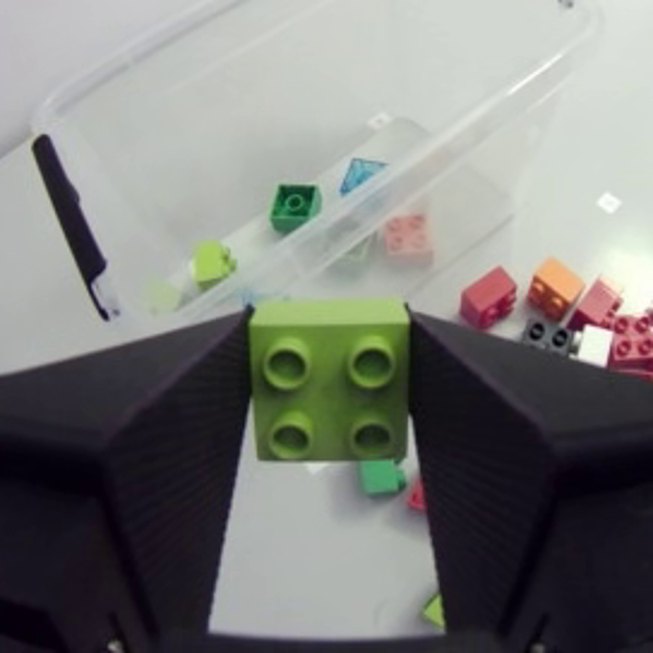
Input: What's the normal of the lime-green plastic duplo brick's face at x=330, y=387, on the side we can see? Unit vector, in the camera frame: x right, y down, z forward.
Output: (-0.01, 0.32, -0.95)
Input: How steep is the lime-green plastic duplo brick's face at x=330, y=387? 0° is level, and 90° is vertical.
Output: 42°
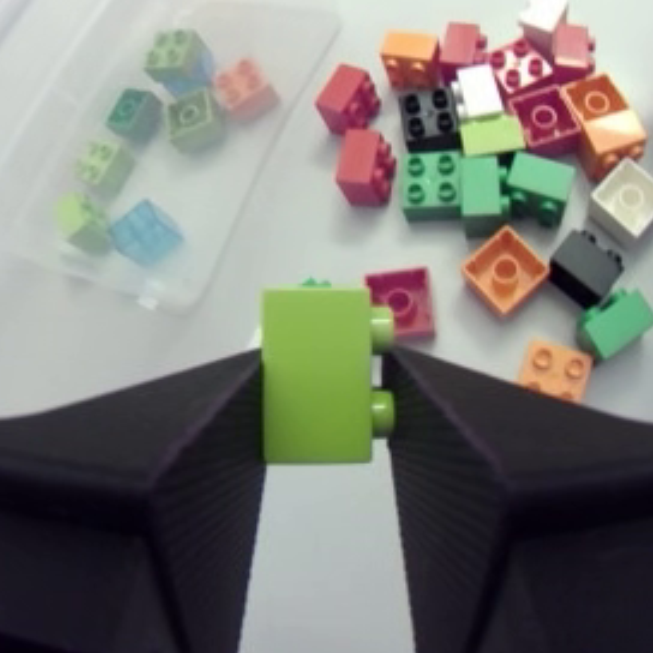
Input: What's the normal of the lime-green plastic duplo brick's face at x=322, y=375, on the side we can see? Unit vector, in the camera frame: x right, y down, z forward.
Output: (-0.01, -0.01, -1.00)
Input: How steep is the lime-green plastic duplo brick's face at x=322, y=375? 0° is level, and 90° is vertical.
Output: 20°
